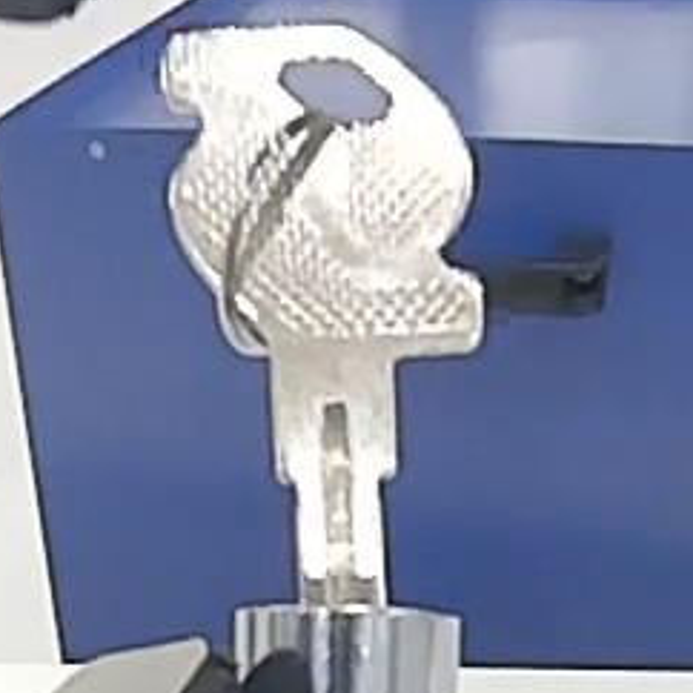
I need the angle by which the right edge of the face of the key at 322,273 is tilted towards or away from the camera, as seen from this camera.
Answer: Towards the camera by 3 degrees.
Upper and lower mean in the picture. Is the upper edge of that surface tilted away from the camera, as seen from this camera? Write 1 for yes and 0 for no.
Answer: 1
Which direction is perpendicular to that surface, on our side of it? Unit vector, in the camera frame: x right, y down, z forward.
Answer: x=-0.03, y=-0.26, z=-0.96
